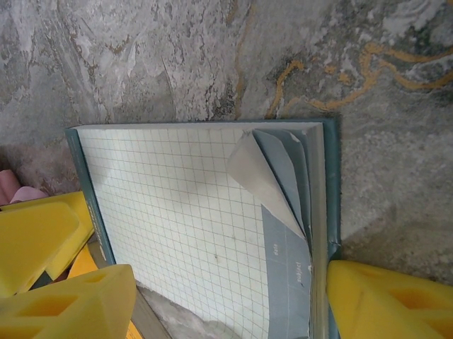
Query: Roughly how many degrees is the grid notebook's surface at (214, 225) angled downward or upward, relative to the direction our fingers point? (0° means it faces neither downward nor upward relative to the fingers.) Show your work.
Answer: Normal (right, down, forward): [-0.60, 0.33, -0.73]
Fingers: [0.00, -0.43, 0.91]
Result: upward by 1 deg
